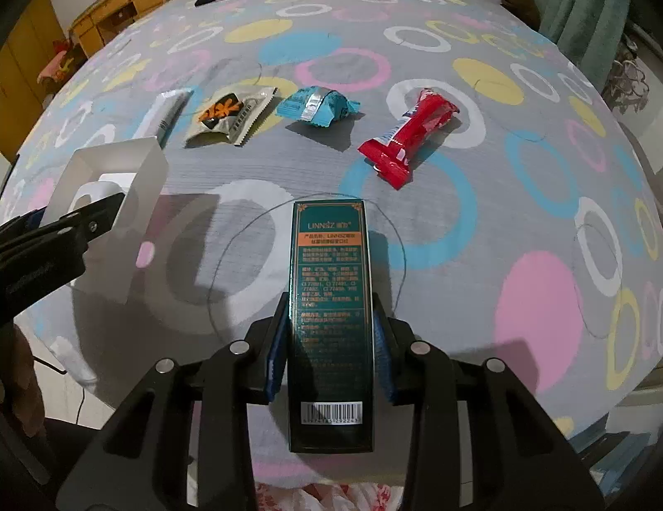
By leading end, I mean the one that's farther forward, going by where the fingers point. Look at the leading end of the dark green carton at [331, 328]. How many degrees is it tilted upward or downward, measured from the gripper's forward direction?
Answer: 49 deg upward
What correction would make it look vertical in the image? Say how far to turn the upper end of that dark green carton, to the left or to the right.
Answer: 0 deg
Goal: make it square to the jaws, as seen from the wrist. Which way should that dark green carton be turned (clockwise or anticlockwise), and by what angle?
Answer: 0 deg
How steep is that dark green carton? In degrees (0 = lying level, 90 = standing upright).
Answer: 3 deg
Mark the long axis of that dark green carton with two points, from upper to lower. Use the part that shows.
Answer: [330, 199] and [331, 453]
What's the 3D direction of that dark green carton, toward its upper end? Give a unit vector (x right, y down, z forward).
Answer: x=0.00, y=-0.93, z=0.38
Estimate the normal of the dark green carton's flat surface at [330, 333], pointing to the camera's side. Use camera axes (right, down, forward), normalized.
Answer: x=0.02, y=-0.37, z=-0.93
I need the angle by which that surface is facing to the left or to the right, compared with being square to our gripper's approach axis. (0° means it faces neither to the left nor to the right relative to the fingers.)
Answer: 1 deg to the right
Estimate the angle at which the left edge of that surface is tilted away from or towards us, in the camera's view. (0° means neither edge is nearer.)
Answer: 1 deg towards us
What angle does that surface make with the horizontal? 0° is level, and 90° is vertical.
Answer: 3 deg
